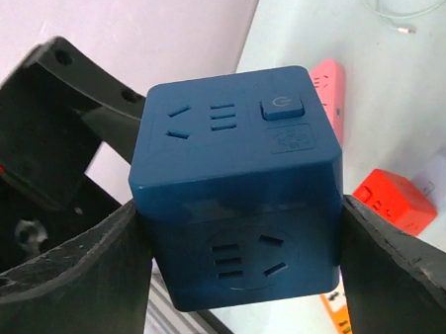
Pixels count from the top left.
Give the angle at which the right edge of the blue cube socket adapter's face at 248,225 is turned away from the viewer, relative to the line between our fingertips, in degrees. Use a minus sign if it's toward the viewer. 3
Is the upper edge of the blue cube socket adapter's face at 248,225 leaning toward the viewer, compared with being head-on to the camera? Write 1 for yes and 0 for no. 1
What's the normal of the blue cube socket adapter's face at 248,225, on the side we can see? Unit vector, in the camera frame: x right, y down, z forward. x=0.00, y=0.57, z=-0.82
